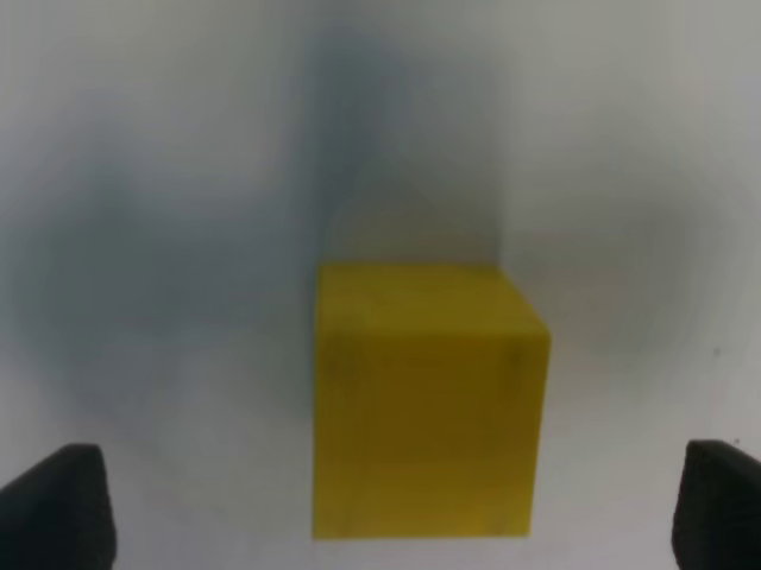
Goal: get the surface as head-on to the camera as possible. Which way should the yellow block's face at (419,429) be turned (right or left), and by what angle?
Turn it left by 7 deg
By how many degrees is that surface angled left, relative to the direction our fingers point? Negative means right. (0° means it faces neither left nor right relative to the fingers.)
-3
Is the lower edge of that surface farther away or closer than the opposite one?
Farther away
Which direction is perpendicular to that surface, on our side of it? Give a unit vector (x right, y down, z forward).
(0.06, 0.27, -0.96)
